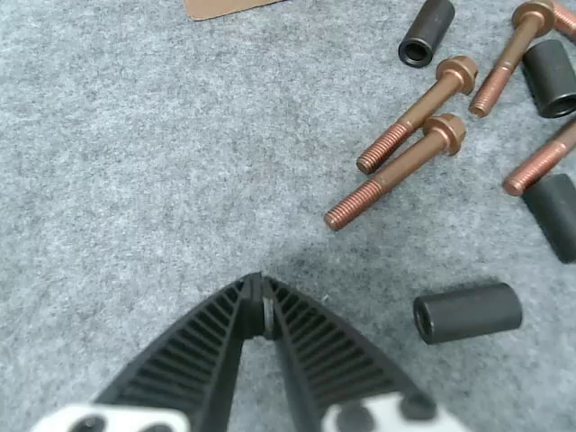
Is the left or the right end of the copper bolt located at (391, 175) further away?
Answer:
right
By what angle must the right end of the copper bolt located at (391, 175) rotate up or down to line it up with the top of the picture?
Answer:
turn it 39 degrees down
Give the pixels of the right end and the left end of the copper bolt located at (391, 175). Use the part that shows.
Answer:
(460, 120) and (328, 225)
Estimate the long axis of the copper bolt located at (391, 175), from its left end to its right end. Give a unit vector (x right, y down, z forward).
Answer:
(0.78, -0.61, 0.15)
